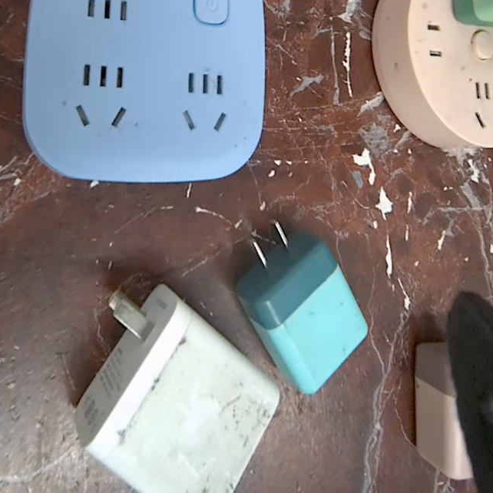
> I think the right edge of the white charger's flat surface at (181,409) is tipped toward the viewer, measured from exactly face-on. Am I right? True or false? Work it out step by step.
Normal (right, down, forward): x=0.43, y=0.15, z=-0.89
Result: false
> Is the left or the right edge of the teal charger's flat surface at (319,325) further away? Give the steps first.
Normal (right, down, forward): x=0.45, y=0.19, z=-0.87
Result: right
